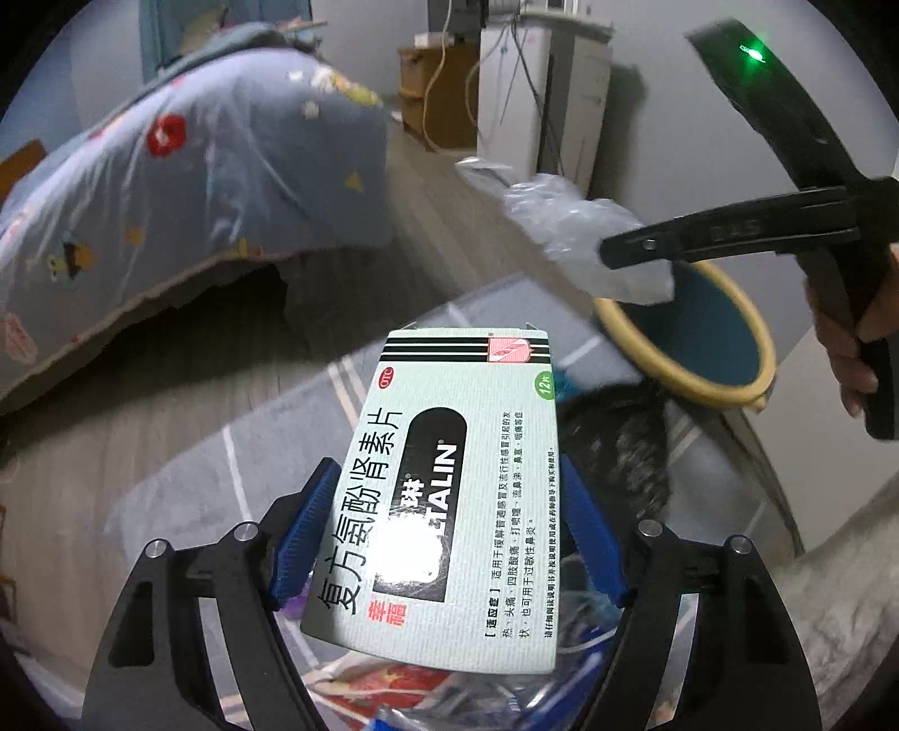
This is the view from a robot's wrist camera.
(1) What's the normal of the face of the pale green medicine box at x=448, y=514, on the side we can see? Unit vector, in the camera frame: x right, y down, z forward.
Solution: [-0.11, -0.69, -0.71]
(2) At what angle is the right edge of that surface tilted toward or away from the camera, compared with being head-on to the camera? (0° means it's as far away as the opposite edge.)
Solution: 7° toward the camera
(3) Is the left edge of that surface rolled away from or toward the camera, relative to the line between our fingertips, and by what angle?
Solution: 7° away from the camera
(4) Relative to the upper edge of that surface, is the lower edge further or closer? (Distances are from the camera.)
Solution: closer
